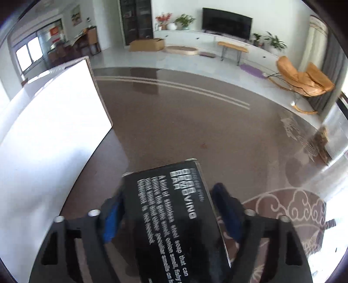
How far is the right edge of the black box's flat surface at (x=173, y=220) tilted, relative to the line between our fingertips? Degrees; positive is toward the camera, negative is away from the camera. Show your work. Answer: Normal (right, down, forward): [-0.06, -0.67, -0.74]
Line between the fingertips: [1.00, 0.01, 0.04]
Result: 5
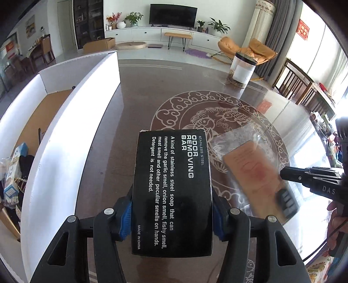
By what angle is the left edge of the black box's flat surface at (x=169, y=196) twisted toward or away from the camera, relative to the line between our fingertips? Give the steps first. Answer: Normal (right, down, forward): [-0.01, -0.49, -0.87]
Line between the fingertips: [1.00, 0.01, 0.04]
Result: Away from the camera by 3°
